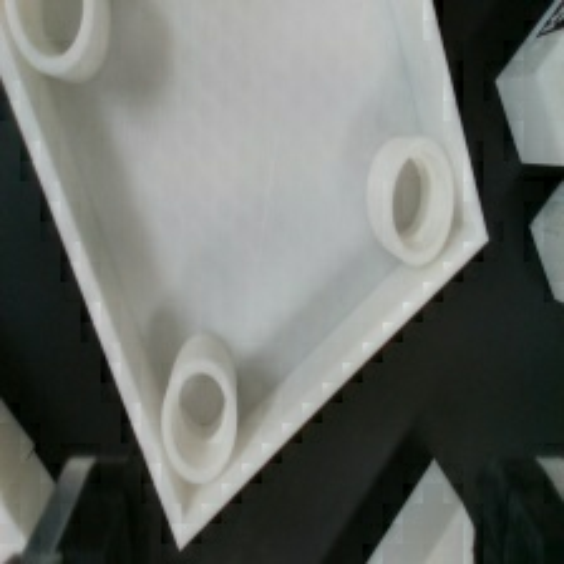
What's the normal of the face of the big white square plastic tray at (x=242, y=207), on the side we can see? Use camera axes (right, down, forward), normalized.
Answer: [0.11, 0.19, -0.98]
